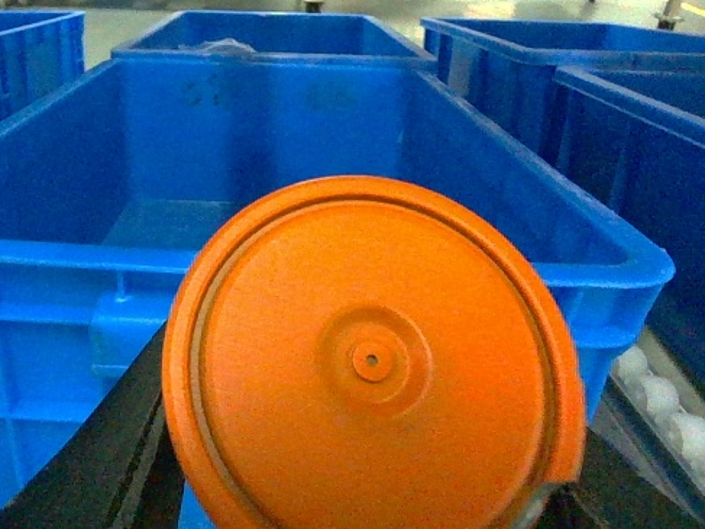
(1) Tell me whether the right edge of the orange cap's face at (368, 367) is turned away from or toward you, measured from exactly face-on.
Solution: Away.
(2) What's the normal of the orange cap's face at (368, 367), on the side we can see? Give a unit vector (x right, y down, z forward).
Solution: [0.15, -0.06, -0.99]
